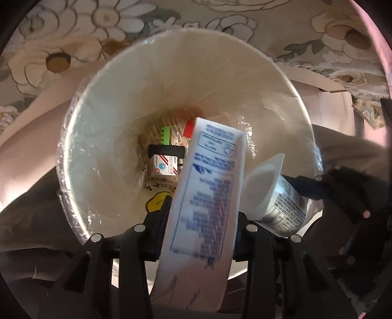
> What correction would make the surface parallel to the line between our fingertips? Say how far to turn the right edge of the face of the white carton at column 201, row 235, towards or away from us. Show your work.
Normal (right, down, forward): (0.15, -0.48, -0.87)
Line between the fingertips: (1.00, 0.01, 0.00)
Result: turn it 8° towards us
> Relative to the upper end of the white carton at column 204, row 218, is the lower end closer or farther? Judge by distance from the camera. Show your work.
Ends: lower column 182, row 311; upper column 221, row 121
Axis, upper to lower (right, down, forward): (-0.21, 0.85, -0.49)
Result: closer
